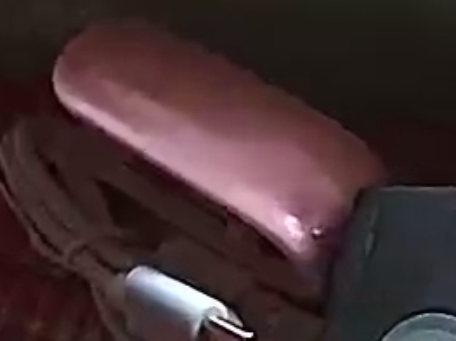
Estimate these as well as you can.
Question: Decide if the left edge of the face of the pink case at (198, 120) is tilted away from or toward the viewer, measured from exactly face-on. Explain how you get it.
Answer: Normal (right, down, forward): (-0.11, -0.53, -0.84)
Result: Away from the viewer.

